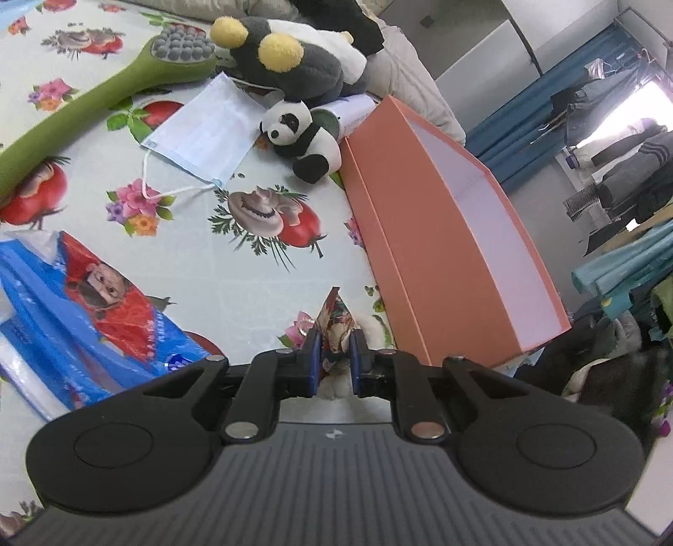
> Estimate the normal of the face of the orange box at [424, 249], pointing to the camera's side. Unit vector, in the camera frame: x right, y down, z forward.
(-0.76, -0.11, -0.64)
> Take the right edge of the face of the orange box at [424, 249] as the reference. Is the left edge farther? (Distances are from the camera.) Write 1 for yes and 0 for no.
1
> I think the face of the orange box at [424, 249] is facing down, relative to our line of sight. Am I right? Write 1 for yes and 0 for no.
0
